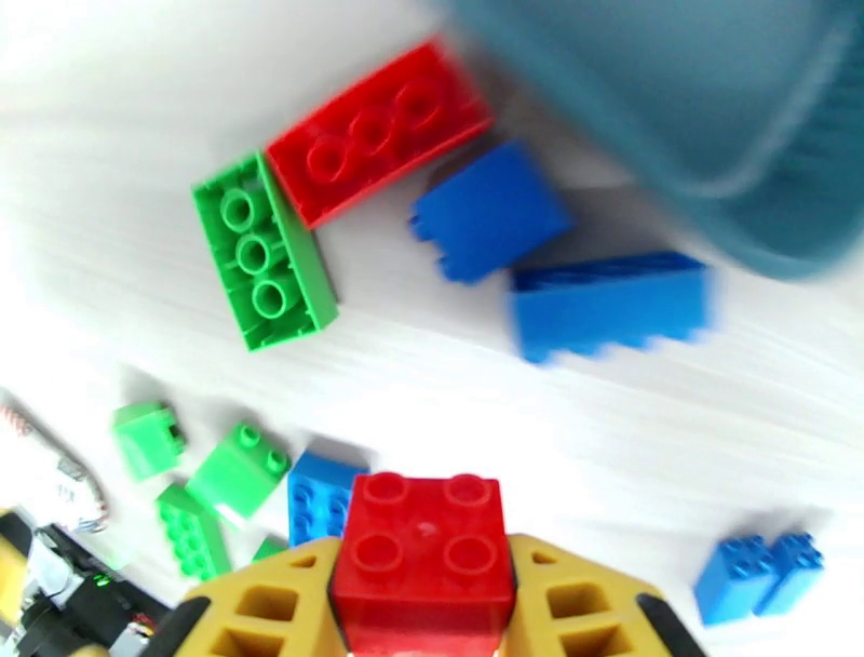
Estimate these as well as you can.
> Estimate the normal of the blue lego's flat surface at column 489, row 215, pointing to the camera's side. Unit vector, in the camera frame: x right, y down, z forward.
x=-0.17, y=0.32, z=-0.93
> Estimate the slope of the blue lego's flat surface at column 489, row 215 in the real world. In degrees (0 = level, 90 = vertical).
1°
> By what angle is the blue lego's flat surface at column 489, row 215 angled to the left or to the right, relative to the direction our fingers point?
Left by 10°
